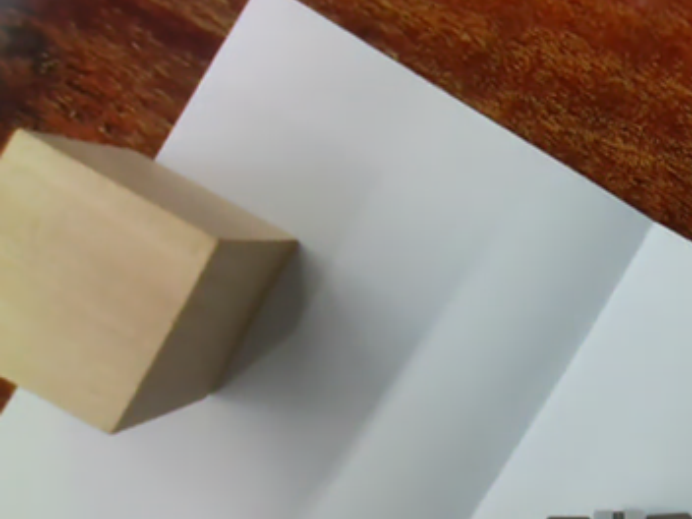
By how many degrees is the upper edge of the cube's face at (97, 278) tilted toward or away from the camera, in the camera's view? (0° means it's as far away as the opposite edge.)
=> Toward by 4°.
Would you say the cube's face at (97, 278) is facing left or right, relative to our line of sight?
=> Left.
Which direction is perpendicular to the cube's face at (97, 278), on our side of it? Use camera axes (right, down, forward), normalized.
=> x=-0.27, y=0.04, z=-0.96
